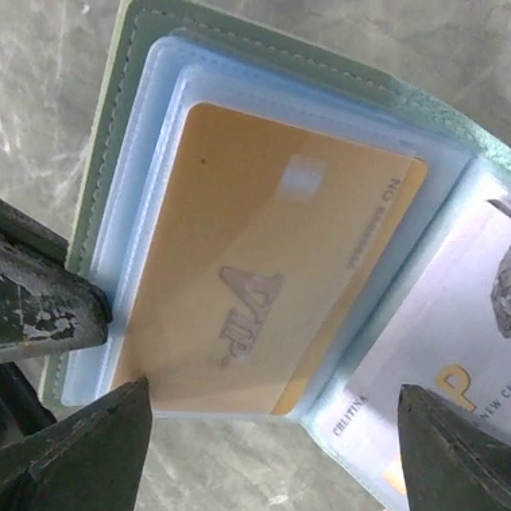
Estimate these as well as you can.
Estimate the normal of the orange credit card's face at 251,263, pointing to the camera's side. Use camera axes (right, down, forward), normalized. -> x=0.17, y=0.57, z=-0.80
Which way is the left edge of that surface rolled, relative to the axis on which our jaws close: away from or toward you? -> toward
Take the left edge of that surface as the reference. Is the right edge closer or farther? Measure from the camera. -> farther
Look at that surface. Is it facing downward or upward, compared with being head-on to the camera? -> down
